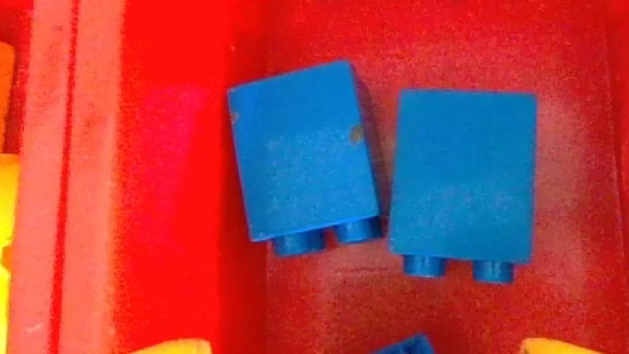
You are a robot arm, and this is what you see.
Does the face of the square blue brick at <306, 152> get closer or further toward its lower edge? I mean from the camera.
closer
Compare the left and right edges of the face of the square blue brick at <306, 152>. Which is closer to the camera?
right
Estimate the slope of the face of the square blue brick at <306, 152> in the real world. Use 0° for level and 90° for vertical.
1 deg
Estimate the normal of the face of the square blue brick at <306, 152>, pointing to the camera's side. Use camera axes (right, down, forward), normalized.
[-0.25, -0.10, -0.96]
